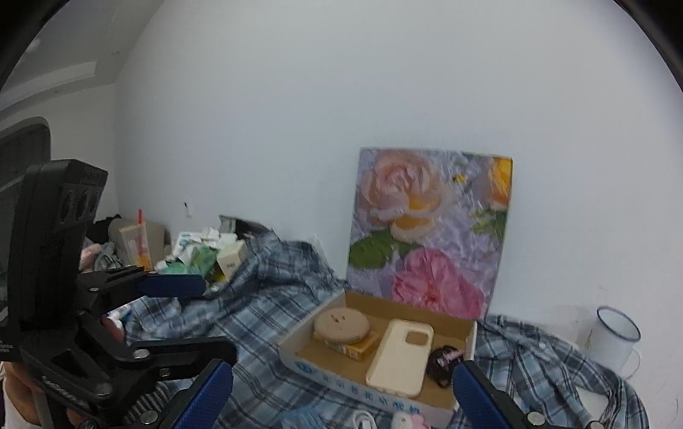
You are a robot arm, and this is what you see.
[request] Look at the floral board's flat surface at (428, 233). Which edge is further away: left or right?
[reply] left
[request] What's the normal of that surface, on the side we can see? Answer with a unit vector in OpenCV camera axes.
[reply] [-0.60, -0.04, -0.80]
